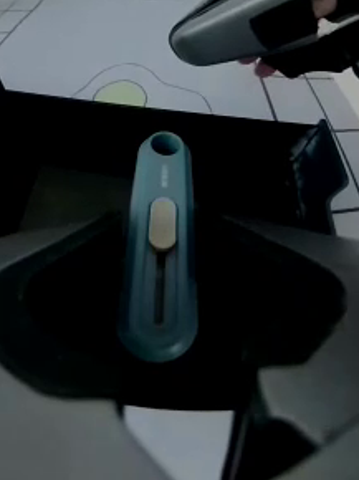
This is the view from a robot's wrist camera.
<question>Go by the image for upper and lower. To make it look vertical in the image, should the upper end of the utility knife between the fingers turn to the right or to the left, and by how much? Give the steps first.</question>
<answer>Ends: upper (x=159, y=131); lower (x=159, y=361)
Result: 0°</answer>
